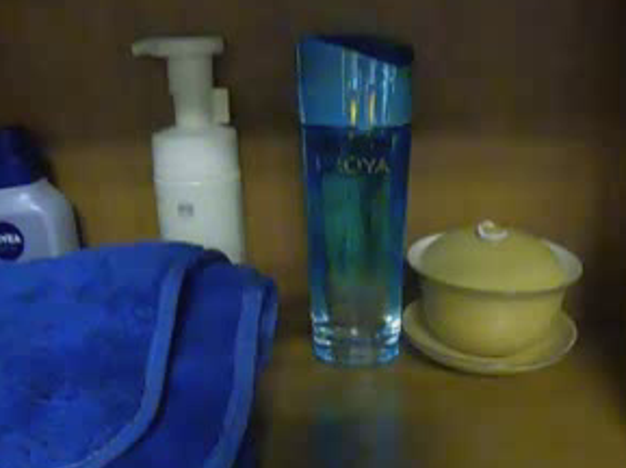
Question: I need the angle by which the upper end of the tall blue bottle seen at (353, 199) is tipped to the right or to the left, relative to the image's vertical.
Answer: to the left by 1 degree

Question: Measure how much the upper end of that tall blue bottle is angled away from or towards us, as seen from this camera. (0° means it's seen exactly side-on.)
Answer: towards us by 19 degrees

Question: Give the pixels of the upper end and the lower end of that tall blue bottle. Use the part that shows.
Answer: (351, 35) and (356, 365)

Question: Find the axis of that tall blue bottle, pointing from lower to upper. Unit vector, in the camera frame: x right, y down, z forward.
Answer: [-0.04, -0.93, -0.36]

